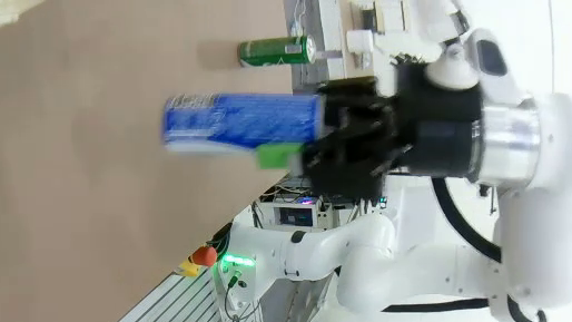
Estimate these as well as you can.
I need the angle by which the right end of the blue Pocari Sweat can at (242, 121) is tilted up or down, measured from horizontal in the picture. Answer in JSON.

{"direction": "up", "degrees": 6}

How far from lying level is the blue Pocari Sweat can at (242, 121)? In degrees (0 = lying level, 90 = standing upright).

73 degrees

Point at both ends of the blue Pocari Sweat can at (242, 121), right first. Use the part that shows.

(323, 115) and (162, 131)

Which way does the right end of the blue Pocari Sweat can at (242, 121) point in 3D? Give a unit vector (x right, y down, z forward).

x=1.00, y=-0.07, z=-0.07

